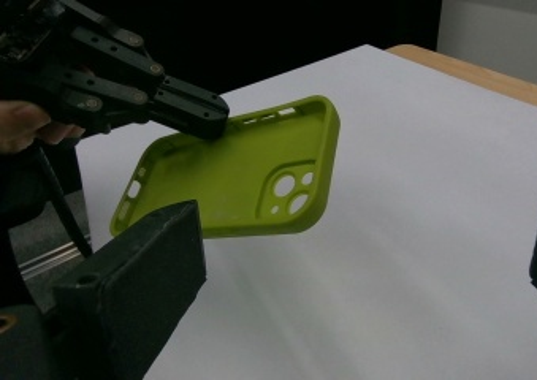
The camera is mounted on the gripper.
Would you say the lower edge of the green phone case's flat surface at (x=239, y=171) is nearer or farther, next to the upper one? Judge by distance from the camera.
Nearer.
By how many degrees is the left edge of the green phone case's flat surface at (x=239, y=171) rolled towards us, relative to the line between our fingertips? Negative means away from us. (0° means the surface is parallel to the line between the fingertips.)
-26
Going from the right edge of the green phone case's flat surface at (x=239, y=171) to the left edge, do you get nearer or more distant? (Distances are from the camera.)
More distant.
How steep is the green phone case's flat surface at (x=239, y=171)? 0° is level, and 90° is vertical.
27°.
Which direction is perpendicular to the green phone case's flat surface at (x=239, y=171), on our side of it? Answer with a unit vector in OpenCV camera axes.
[-0.57, -0.46, -0.68]
